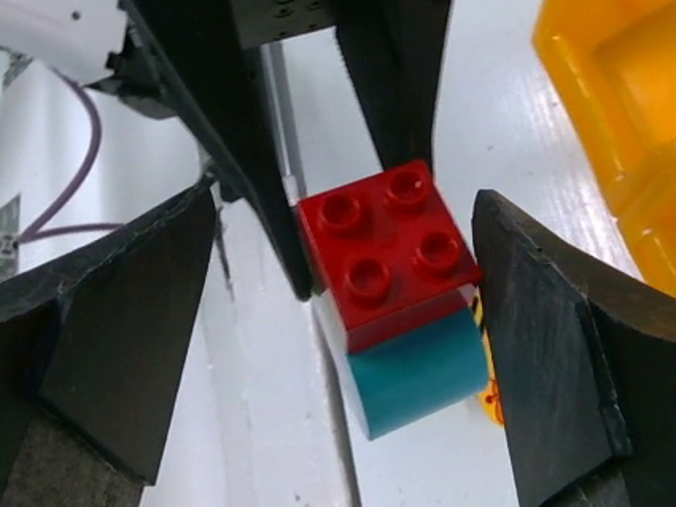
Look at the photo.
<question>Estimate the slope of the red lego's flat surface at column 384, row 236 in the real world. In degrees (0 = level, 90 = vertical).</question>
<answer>43 deg</answer>
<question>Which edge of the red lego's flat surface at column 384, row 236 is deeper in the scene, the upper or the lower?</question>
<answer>Upper</answer>
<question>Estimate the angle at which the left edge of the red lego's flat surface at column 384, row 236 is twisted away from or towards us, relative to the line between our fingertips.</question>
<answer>Towards by 2 deg</answer>
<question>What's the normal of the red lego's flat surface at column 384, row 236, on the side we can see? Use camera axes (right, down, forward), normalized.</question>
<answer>[-0.02, -0.36, -0.93]</answer>
